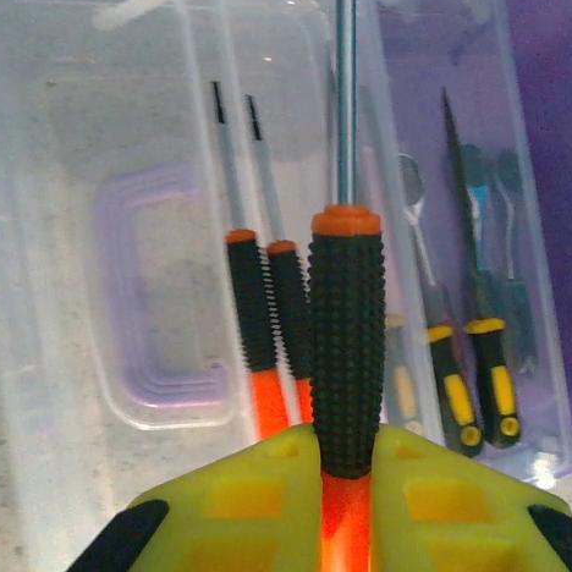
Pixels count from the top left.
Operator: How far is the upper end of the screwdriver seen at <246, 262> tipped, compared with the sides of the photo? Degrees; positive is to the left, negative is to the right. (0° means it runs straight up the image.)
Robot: 10
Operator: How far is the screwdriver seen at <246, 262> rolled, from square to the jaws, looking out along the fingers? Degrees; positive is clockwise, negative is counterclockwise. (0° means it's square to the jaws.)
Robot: -12
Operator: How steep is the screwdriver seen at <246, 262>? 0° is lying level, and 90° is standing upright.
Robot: 3 deg
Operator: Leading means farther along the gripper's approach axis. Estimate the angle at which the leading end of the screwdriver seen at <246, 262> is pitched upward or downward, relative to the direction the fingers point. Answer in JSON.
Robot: {"direction": "up", "degrees": 61}
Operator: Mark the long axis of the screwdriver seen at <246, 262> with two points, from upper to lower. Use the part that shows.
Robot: <215, 81> and <276, 435>
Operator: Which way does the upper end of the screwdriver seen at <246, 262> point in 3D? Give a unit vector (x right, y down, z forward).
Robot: [-0.17, -0.98, 0.04]
